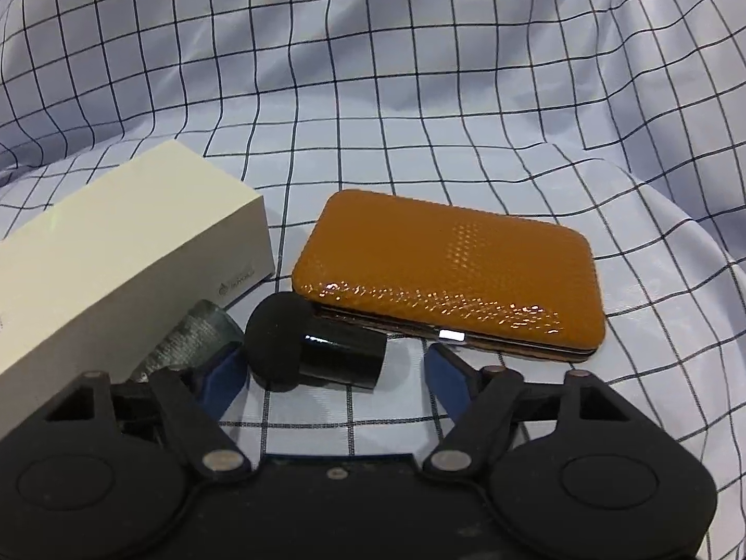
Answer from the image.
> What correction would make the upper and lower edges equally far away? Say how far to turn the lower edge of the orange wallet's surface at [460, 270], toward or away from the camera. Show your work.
Normal (right, down, forward): x=0.02, y=-0.62, z=-0.79
Result: Turn it away from the camera by 40 deg
